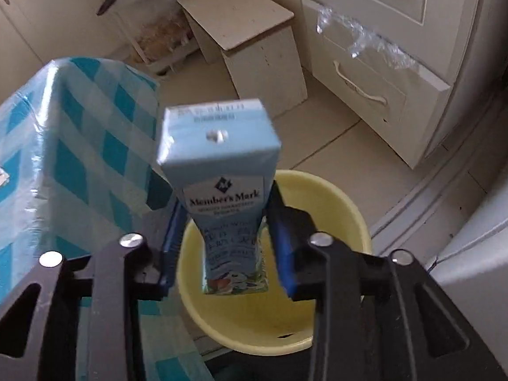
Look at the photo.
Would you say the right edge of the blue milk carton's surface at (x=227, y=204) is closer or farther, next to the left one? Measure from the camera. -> farther
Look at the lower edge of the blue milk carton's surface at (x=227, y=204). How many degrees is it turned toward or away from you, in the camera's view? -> 51° away from me
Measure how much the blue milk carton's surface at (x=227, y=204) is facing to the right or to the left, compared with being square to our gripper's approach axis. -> 7° to the right
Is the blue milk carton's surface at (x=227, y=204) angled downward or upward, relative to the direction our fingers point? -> downward
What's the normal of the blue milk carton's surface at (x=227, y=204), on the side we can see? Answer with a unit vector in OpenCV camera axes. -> x=0.18, y=0.74, z=-0.65
